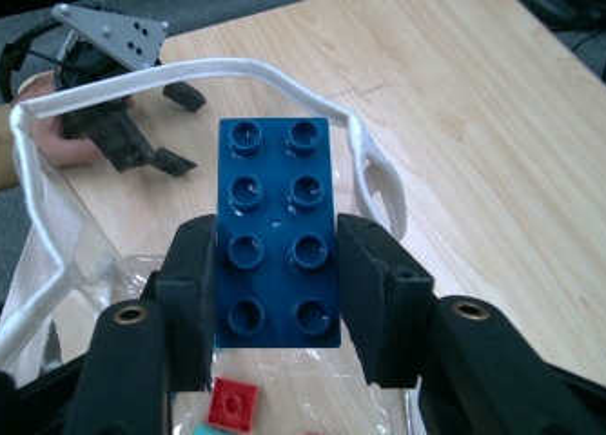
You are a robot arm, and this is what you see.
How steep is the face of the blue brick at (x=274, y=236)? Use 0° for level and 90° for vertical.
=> 10 degrees
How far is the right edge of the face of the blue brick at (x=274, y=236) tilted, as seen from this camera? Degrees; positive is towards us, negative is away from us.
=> -1
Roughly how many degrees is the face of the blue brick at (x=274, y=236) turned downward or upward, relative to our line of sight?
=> 13 degrees upward
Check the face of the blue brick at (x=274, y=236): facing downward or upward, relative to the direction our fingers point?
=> upward
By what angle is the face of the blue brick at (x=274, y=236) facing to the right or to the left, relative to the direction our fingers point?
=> 4 degrees to the left
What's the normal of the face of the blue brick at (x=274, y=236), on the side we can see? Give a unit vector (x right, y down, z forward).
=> x=0.09, y=-0.27, z=-0.96
